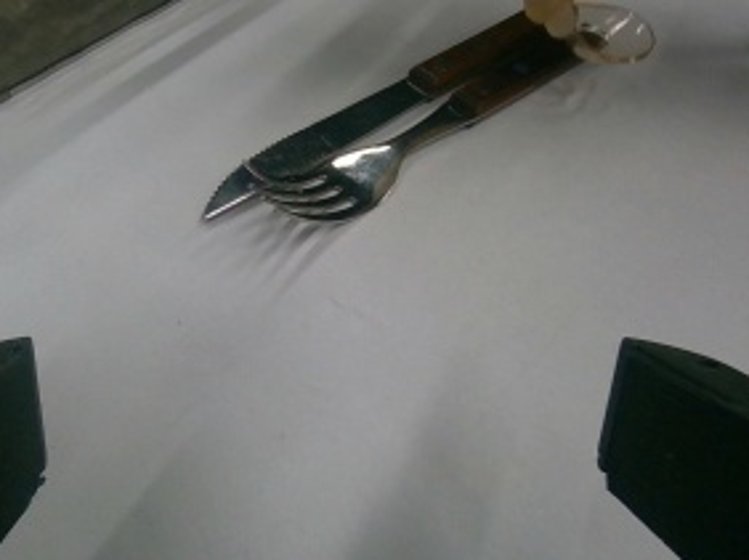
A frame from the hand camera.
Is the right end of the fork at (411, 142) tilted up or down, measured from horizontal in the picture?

up

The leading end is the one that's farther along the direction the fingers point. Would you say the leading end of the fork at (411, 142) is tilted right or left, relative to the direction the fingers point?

right

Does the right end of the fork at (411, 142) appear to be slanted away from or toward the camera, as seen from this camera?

away

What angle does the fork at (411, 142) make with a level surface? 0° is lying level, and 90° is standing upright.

4 deg

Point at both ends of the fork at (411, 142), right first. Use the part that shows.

(569, 41) and (279, 226)

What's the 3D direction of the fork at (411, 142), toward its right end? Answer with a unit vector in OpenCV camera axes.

[0.66, -0.51, 0.55]

